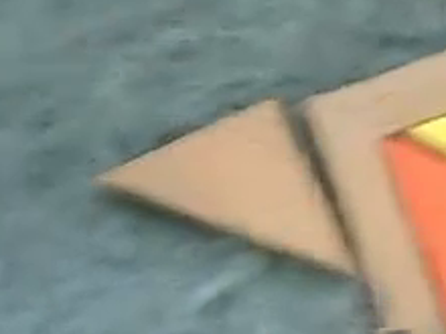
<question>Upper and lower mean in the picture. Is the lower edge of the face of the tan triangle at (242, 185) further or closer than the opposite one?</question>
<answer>further</answer>
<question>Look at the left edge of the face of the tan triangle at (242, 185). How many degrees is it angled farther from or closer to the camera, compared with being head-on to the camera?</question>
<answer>farther by 4°</answer>
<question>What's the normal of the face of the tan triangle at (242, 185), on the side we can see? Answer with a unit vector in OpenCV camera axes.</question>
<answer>(-0.08, 0.13, -0.99)</answer>
